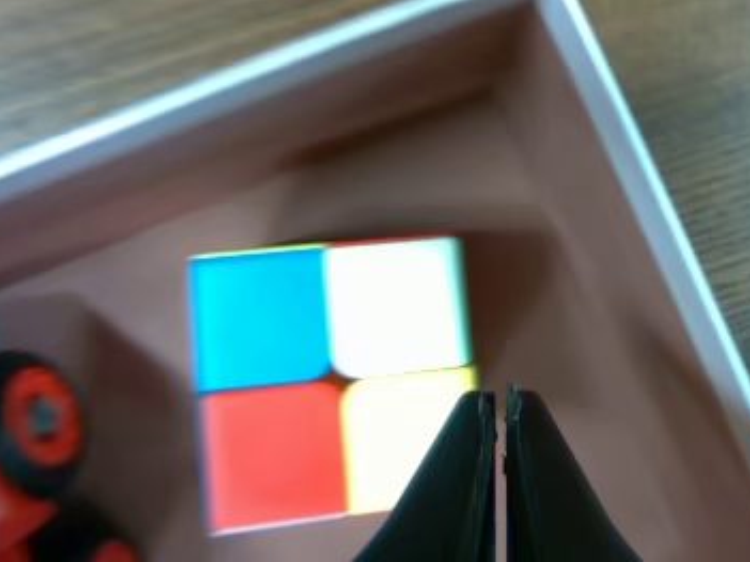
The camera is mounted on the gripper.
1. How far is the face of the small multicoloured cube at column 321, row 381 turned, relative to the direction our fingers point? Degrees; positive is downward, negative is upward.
-32
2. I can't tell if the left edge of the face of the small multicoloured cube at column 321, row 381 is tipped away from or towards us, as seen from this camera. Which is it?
Away from us
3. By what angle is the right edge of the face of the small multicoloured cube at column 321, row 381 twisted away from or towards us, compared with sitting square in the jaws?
6 degrees away from us
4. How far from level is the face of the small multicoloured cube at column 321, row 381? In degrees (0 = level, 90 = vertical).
1 degree
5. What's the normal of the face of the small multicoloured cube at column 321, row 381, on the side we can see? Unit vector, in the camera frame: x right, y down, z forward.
x=-0.08, y=0.04, z=-1.00
